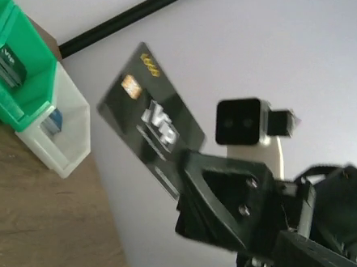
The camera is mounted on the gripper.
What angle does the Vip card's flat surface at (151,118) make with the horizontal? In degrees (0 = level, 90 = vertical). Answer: 40°
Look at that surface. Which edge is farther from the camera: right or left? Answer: Right
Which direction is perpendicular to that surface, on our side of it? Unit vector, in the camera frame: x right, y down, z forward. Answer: x=0.79, y=0.01, z=-0.61
